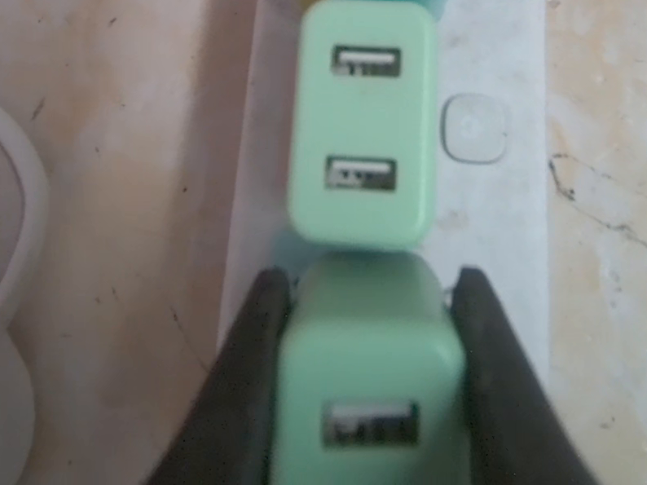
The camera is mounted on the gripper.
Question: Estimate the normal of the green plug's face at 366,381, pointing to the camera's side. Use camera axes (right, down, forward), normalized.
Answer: [-0.06, 0.30, -0.95]

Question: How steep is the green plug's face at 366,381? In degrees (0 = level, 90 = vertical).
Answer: 10°.

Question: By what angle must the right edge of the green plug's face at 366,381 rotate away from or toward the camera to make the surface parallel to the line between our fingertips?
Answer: Turn it toward the camera by 1°.

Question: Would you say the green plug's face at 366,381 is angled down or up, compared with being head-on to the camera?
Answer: Down.

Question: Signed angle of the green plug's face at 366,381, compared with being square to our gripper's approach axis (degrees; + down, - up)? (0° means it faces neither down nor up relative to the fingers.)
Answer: -33

